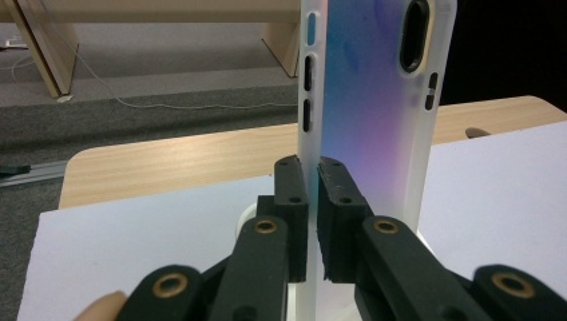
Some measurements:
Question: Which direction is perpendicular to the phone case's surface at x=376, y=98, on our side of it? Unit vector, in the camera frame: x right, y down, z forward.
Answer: x=0.22, y=0.30, z=-0.93

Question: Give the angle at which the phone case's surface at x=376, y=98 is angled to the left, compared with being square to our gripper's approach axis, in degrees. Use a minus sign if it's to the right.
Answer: -12

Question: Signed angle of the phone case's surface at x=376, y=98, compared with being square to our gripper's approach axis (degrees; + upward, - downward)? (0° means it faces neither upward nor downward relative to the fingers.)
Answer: 0

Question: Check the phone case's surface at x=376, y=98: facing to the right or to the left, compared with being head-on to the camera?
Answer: to the right

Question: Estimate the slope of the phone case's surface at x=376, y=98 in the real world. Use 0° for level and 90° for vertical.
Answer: 63 degrees

